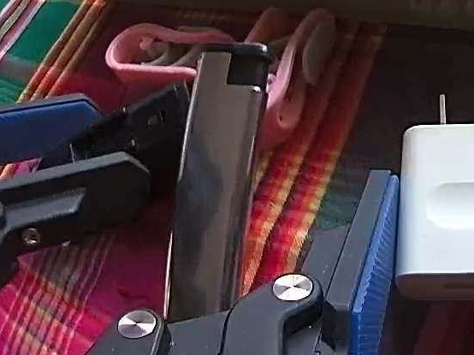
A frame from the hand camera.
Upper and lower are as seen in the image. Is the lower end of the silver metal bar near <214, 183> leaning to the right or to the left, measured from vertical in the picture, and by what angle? to the left by 7°
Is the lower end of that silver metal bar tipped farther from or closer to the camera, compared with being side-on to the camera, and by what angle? closer to the camera by 6°
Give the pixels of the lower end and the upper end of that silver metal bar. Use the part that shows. <201, 327> and <238, 40>
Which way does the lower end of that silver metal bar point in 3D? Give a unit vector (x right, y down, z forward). (-0.15, 0.98, -0.12)
